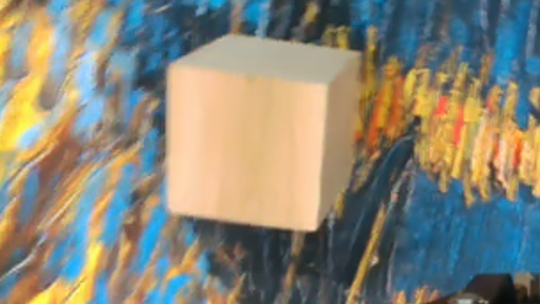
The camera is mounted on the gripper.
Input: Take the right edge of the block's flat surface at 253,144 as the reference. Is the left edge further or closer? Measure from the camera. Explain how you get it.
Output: Normal (right, down, forward): (-0.29, 0.33, -0.90)
Result: Further
